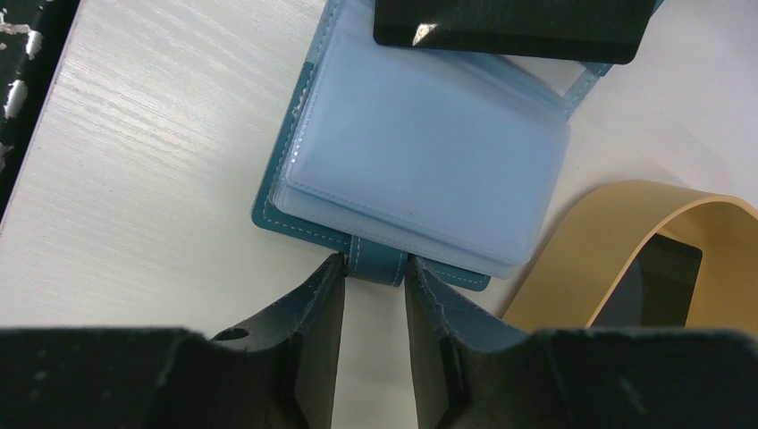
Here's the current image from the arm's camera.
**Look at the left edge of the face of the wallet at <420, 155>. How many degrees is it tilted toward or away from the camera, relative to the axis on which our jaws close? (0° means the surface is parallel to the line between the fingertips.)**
toward the camera by 15 degrees

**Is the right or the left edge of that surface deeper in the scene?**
the right edge

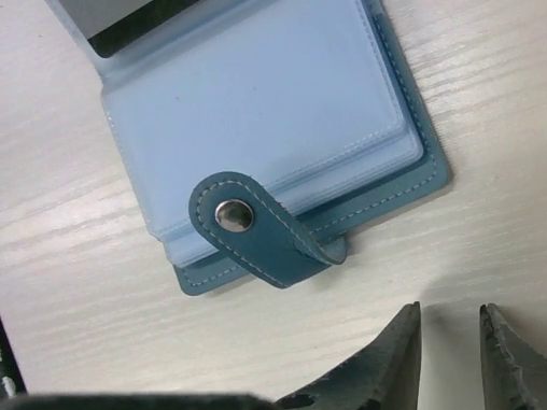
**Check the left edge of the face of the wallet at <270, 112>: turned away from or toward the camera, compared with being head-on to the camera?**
away from the camera

